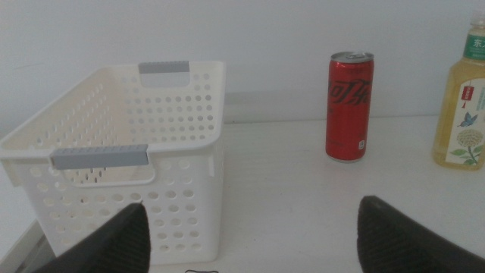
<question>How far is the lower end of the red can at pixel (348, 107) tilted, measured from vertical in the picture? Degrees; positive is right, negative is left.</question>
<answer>-3</answer>
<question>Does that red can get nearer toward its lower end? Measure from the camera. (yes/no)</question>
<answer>no</answer>
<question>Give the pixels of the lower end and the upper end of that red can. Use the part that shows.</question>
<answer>(345, 162) and (351, 51)</answer>
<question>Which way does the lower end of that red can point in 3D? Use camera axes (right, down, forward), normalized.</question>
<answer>x=0.11, y=0.84, z=0.52</answer>
